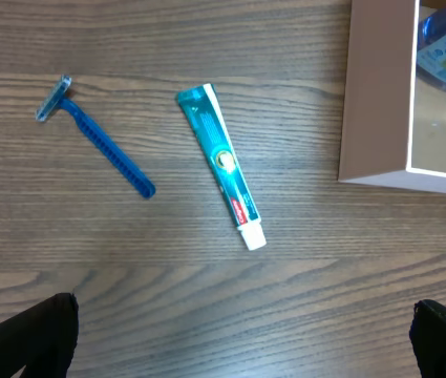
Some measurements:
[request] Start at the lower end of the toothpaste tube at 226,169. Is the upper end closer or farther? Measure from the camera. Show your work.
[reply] Ends: upper 193,87; lower 259,247
Axis, lower to upper (right, down, forward): x=-0.38, y=-0.92, z=0.09
Result: farther
